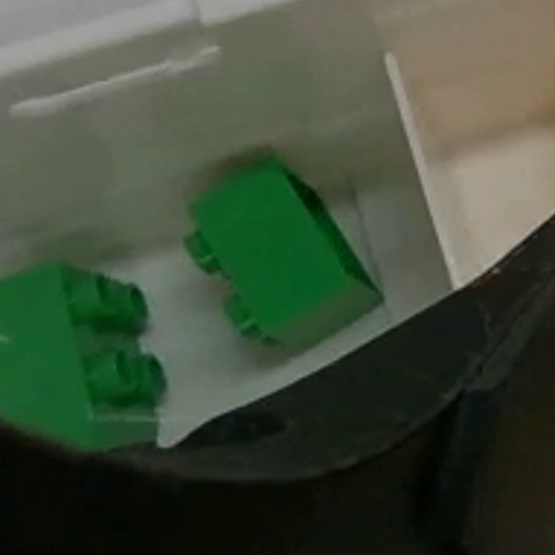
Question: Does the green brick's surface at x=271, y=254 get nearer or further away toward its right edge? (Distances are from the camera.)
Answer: Nearer.

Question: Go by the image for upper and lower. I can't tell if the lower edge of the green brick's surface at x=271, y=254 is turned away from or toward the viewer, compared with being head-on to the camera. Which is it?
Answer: Toward.

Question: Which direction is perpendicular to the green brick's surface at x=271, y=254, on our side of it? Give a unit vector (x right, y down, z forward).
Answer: x=-0.31, y=-0.14, z=-0.94

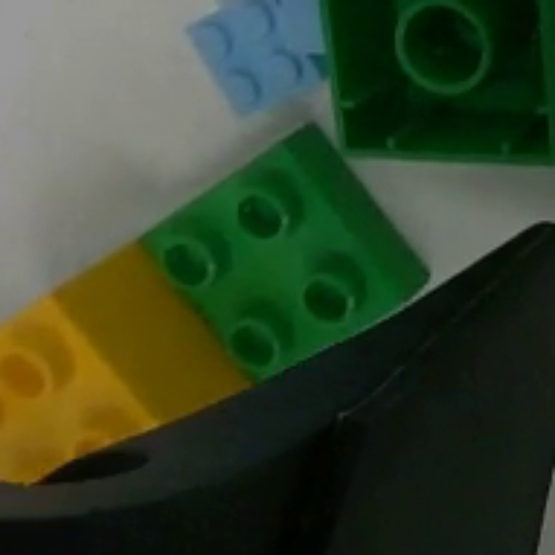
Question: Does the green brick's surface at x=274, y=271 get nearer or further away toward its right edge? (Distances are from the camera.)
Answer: Nearer.

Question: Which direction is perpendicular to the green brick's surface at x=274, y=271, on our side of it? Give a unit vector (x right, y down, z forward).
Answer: x=-0.43, y=0.38, z=-0.82

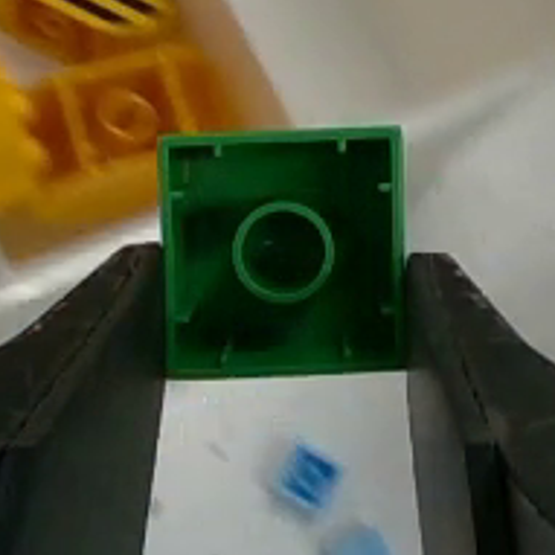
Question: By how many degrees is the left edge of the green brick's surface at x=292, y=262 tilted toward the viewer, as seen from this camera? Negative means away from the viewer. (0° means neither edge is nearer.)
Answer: 0

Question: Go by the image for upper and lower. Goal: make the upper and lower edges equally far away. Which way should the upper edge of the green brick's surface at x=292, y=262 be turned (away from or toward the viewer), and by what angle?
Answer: Turn it toward the viewer by 2 degrees.

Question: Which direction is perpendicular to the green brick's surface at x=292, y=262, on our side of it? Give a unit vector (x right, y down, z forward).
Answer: x=-0.02, y=-0.02, z=-1.00

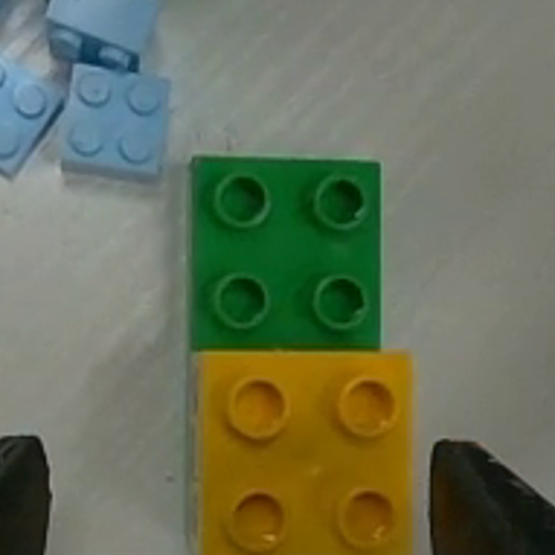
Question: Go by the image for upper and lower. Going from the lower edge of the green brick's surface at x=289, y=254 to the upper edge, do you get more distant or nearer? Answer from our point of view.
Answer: More distant.

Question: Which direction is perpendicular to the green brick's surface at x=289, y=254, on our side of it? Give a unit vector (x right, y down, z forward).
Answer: x=0.11, y=-0.12, z=-0.99

